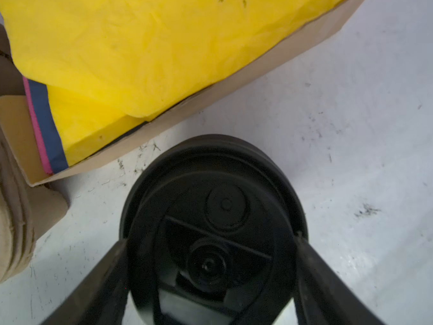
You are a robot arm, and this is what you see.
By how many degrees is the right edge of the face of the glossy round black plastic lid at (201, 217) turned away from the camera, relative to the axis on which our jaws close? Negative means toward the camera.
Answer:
-5
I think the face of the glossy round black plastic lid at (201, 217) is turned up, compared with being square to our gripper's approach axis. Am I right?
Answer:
yes
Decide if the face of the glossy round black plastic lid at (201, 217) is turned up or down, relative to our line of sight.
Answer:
down
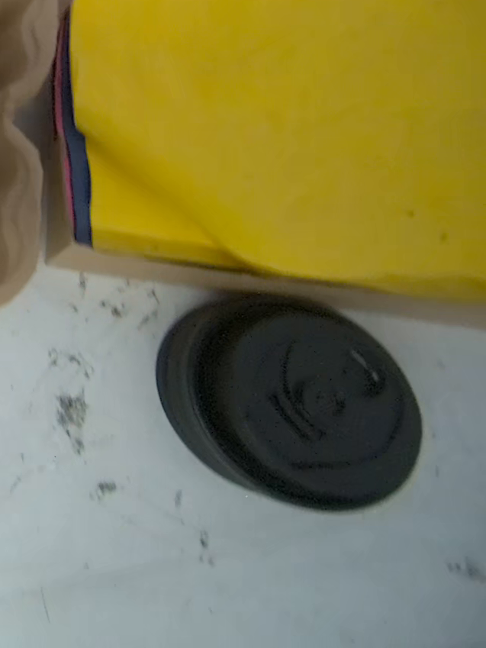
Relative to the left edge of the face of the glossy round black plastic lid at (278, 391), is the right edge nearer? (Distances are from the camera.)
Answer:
no
